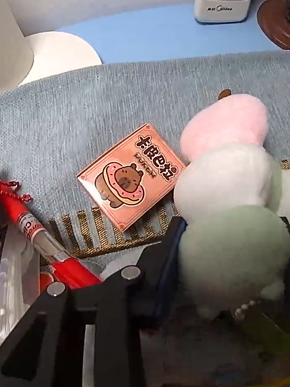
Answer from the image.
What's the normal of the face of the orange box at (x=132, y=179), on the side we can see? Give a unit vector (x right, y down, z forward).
[0.09, -0.15, -0.98]

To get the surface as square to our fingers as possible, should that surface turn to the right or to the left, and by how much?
Turn it to the left by 26°

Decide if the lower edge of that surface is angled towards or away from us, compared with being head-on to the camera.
Towards us

